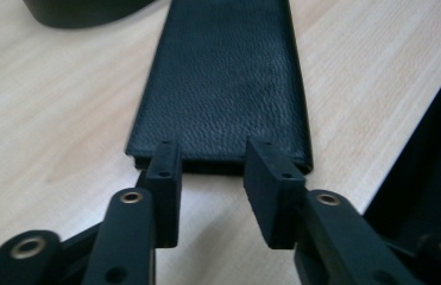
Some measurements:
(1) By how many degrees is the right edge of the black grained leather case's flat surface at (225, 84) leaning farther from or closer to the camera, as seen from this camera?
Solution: closer by 1°
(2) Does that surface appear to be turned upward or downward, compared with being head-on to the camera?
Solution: up
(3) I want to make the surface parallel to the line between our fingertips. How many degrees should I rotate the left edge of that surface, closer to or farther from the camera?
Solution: turn it closer to the camera by 6°
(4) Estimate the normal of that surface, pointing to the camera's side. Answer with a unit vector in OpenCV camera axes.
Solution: [-0.01, -0.54, -0.84]
